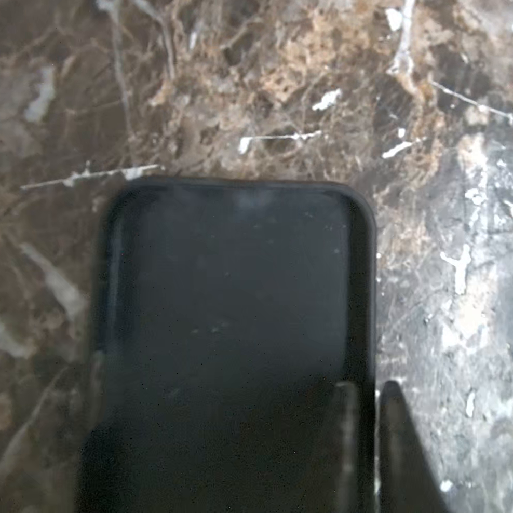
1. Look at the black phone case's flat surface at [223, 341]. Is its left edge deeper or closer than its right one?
Deeper.
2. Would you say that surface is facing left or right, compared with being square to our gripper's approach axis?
Right.
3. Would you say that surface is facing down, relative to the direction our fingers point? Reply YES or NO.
NO
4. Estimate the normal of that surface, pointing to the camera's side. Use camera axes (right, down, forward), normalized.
(-0.16, 0.05, -0.99)
